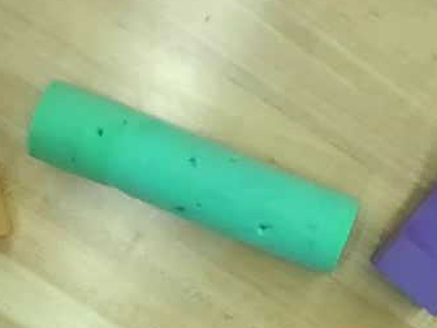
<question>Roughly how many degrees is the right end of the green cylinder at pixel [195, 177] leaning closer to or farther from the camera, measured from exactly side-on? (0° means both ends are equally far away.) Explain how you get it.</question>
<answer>Ends: right [345, 243]; left [36, 107]
Axis, left to right (right, down, forward): (0.91, 0.38, -0.16)
Result: 10 degrees closer</answer>
